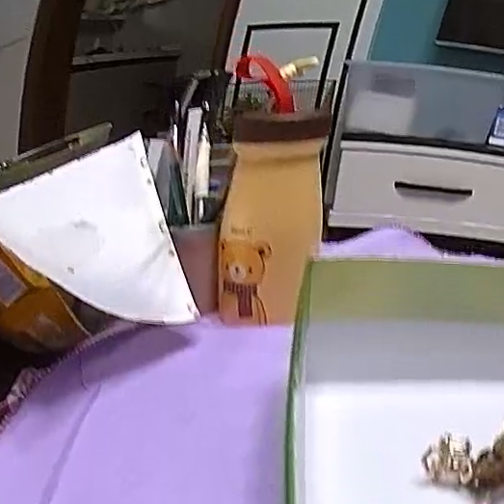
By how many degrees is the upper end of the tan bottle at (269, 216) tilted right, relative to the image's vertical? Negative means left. 7
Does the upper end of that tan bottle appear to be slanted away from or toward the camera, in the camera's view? Toward the camera.
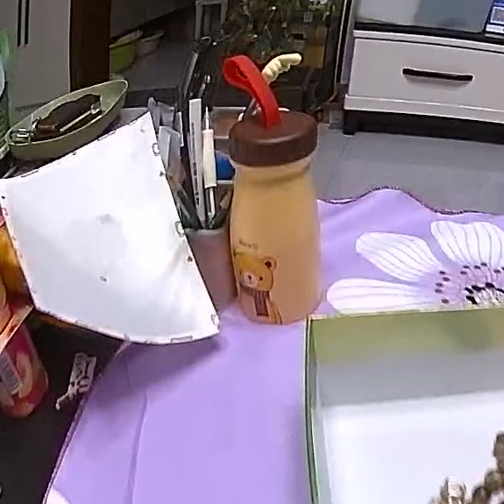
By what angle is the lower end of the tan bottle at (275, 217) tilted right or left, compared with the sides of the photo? Right by 2°.
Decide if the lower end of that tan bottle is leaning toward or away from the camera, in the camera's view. Away from the camera.
